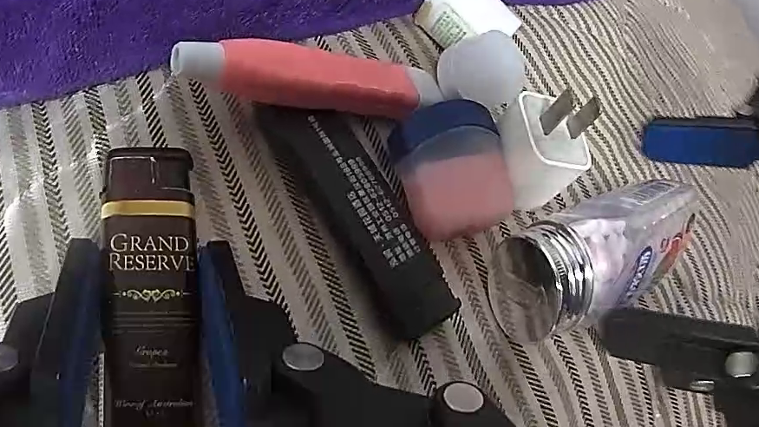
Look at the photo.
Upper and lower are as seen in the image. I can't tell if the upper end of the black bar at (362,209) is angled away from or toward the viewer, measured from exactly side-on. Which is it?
away
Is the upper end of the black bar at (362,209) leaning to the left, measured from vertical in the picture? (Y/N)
Y
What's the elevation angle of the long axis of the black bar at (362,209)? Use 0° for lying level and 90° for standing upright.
2°
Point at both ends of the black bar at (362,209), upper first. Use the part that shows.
(280,93) and (437,328)
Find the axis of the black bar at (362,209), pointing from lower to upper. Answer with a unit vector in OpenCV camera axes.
[-0.57, -0.81, 0.13]
